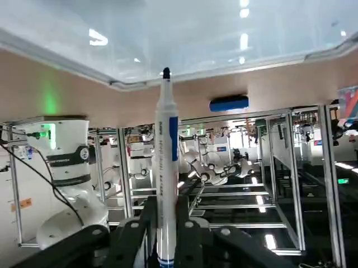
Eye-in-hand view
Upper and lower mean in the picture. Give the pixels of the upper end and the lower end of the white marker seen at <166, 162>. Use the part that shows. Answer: <166, 67> and <167, 267>
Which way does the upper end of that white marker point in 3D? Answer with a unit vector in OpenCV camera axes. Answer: [0.00, -1.00, -0.05]
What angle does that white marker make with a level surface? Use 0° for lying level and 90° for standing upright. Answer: 84 deg
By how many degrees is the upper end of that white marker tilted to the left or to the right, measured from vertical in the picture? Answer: 0 deg
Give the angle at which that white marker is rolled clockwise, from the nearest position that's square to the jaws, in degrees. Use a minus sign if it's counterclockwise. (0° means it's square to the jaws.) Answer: 0
